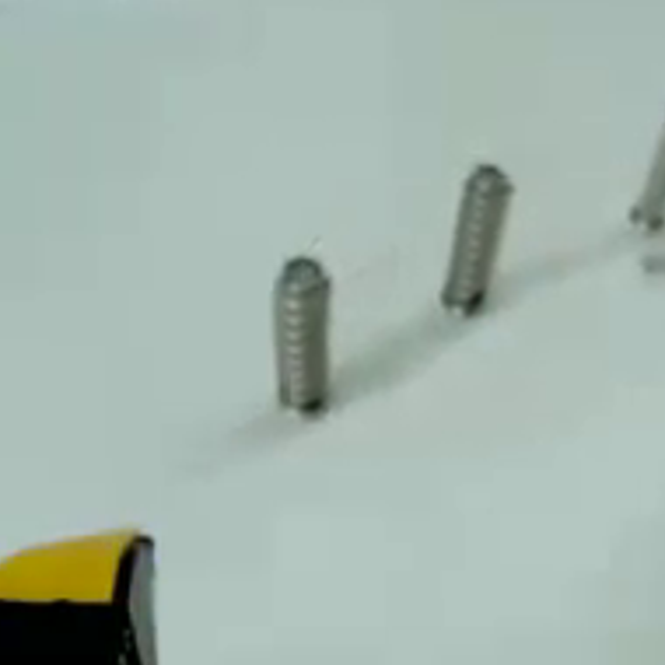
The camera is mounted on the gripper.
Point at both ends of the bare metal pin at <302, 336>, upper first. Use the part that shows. <303, 257> and <303, 414>
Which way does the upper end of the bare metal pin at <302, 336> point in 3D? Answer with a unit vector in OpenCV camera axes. [0.03, -0.66, -0.75]
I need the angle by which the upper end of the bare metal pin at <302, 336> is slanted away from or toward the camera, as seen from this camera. Toward by 50 degrees
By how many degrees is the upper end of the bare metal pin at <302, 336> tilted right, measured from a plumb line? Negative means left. 1
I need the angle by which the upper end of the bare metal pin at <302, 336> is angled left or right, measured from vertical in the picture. 0 degrees
